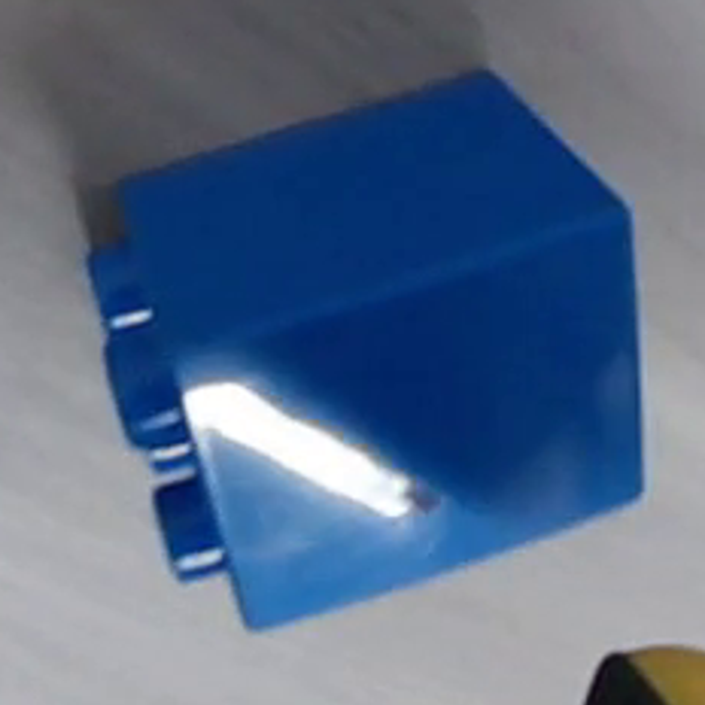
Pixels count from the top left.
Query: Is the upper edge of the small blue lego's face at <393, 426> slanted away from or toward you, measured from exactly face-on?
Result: toward
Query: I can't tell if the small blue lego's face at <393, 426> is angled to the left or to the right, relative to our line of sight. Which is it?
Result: right
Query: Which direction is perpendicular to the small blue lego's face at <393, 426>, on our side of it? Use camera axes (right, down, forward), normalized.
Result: x=0.26, y=0.46, z=-0.85
